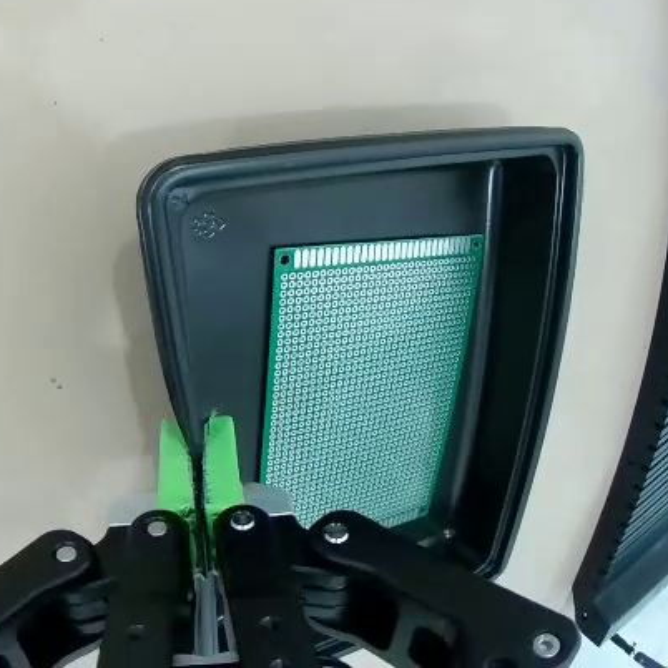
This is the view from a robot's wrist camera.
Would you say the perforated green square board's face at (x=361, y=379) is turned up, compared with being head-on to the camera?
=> nope
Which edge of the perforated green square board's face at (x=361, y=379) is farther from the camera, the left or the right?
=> right
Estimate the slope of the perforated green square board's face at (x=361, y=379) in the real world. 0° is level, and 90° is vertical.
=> 2°
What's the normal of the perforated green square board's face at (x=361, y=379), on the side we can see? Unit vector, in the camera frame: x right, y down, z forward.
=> x=0.49, y=0.39, z=-0.78
